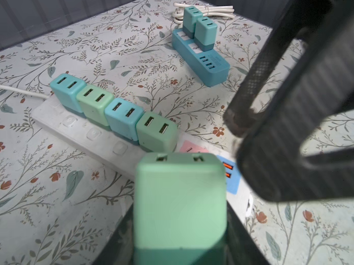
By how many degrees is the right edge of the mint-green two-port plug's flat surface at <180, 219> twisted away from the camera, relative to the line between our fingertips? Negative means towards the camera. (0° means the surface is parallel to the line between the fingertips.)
1
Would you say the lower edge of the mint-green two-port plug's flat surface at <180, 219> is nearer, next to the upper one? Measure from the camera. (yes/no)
No.
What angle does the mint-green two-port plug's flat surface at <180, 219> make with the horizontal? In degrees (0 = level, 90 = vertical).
39°.
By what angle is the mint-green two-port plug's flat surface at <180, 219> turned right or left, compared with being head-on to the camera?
2° right.
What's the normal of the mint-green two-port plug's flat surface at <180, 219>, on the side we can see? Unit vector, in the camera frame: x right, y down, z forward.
[0.02, 0.11, -0.99]
